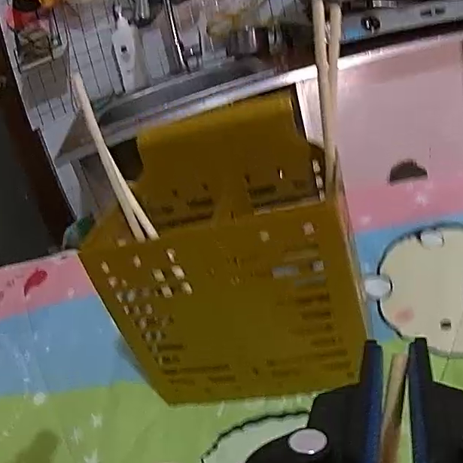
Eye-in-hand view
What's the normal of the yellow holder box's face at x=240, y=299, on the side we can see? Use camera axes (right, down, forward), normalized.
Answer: [-0.19, 0.50, -0.84]
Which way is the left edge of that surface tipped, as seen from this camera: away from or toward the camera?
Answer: Away
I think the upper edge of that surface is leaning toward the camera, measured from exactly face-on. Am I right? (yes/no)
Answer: Yes
